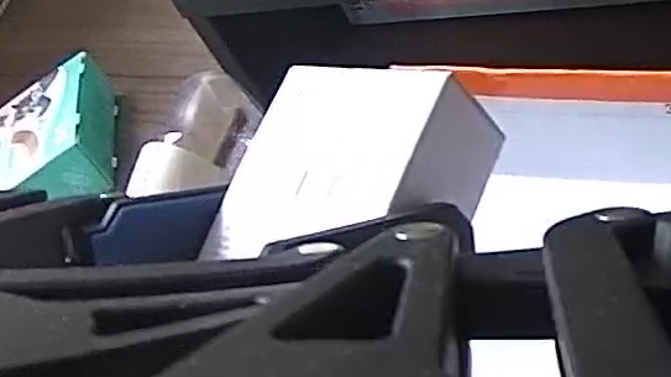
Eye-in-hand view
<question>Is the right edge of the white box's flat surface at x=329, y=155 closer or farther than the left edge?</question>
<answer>closer</answer>
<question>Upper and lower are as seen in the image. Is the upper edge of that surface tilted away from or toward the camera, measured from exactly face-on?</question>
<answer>away</answer>
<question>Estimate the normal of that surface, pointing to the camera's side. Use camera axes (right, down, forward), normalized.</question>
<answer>(-0.63, -0.50, -0.59)</answer>
